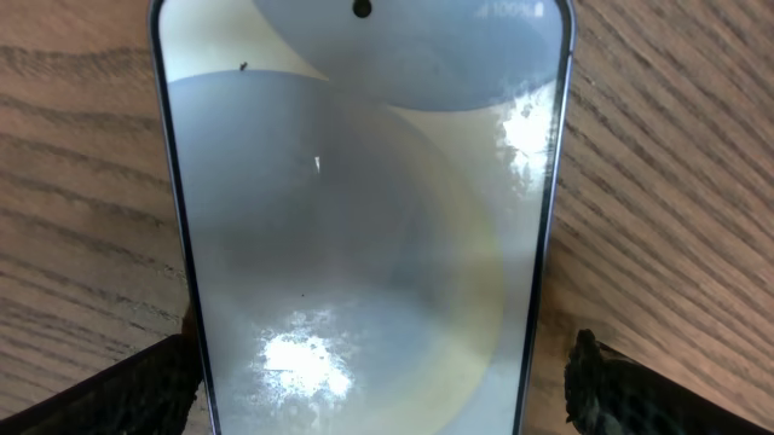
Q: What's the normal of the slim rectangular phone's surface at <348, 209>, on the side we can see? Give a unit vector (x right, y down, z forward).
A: [0.06, 0.29, -0.95]
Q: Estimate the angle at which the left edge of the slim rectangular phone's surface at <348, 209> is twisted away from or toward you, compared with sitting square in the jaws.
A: Toward by 4°
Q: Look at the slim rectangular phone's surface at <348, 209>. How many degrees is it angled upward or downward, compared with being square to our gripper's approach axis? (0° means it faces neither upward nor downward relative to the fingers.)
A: Up by 9°
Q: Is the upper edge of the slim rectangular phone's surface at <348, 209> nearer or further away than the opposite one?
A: Nearer
